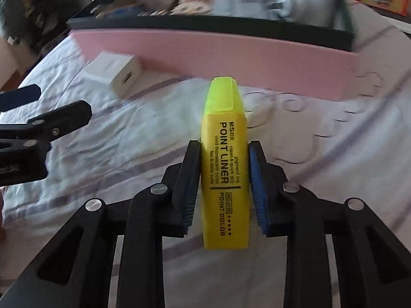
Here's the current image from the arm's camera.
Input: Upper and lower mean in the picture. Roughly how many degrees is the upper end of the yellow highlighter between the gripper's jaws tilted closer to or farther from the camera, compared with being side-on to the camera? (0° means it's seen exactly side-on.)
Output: Farther by 17°
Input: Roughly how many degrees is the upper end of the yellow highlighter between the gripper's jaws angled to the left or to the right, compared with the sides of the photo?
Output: Left by 2°
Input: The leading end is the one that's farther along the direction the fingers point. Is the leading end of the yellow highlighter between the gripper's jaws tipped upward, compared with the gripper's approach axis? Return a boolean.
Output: True
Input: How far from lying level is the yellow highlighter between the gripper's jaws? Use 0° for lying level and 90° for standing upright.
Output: 9°
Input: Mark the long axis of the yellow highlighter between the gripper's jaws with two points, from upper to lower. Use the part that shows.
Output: column 223, row 77 and column 228, row 249
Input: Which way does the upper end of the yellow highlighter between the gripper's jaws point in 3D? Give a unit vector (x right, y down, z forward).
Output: [0.01, -0.96, 0.29]
